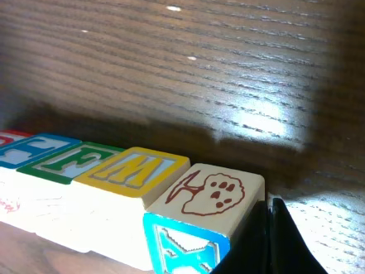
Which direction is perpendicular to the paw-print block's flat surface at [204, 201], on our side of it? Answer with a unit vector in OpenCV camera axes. (-0.14, -0.86, -0.50)
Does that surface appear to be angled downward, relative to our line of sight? no
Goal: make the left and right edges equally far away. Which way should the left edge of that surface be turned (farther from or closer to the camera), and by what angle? turn it 10° closer to the camera
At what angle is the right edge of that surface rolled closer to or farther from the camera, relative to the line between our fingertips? 0°
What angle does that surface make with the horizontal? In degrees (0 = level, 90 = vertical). 82°
